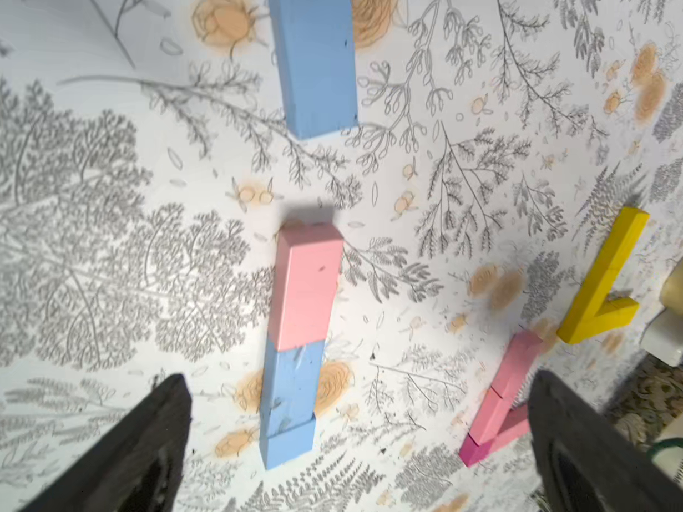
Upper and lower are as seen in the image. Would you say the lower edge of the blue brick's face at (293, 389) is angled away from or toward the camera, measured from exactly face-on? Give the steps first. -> Normal (right, down, forward): (0.45, 0.54, -0.71)
Result: away
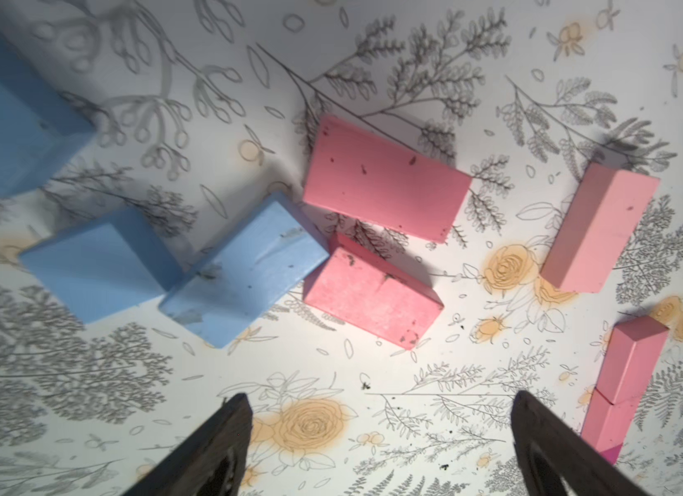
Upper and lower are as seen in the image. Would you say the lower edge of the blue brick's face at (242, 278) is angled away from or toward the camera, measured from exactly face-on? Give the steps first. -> Normal (right, down, forward): (0.13, 0.44, -0.89)
Result: away
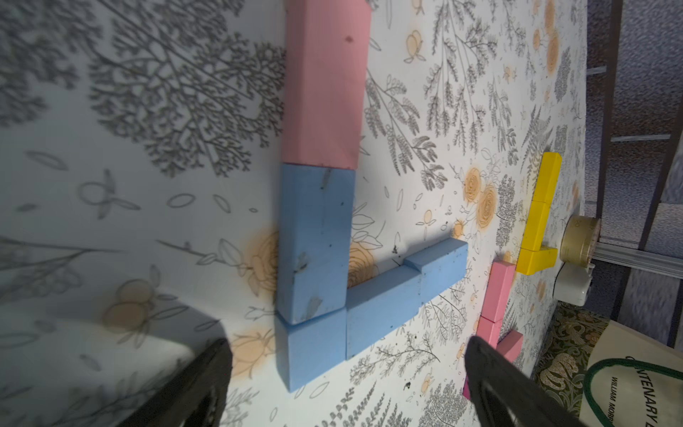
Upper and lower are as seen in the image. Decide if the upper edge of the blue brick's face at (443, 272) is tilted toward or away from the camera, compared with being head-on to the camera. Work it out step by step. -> Normal (right, down, forward): (0.58, 0.15, -0.80)
Result: toward
